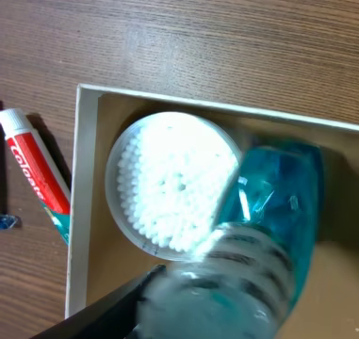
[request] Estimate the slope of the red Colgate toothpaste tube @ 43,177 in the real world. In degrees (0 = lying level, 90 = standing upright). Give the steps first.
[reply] Ends: lower 71,240; upper 11,109
Axis, upper to lower (right, down, forward): [0.35, 0.93, -0.04]
Up: [-0.45, 0.11, -0.88]
Result: 1°
